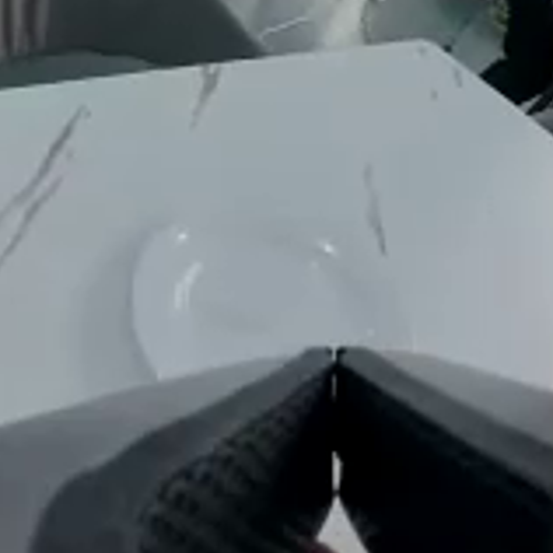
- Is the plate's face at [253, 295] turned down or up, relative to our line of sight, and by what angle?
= 36 degrees up
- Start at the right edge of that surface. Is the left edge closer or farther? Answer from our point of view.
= Closer
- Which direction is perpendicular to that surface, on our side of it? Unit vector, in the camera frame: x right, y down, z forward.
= (0.36, -0.58, -0.73)
